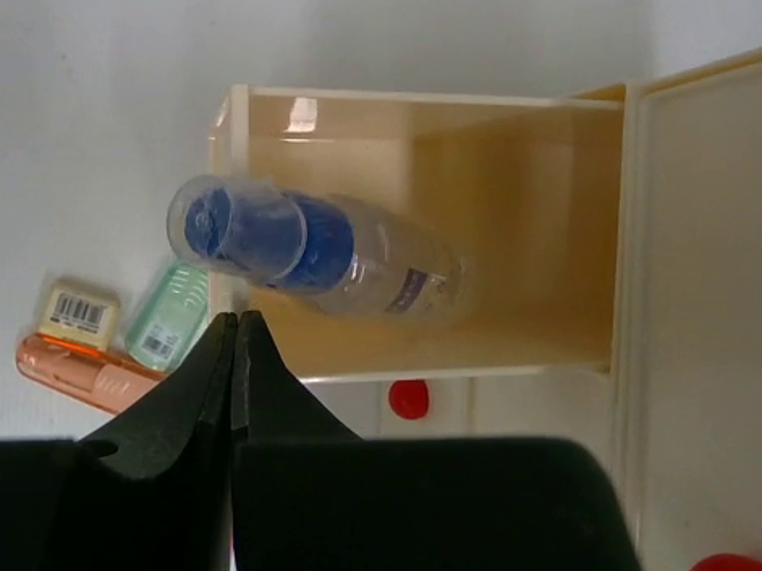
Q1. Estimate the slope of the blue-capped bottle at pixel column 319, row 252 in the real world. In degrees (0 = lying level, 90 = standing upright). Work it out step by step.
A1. Ends: right column 475, row 300; left column 169, row 207
Axis, left to right (right, down, forward): (0.47, 0.13, 0.87)
Up: (0.38, 0.08, -0.92)
Result: 38°

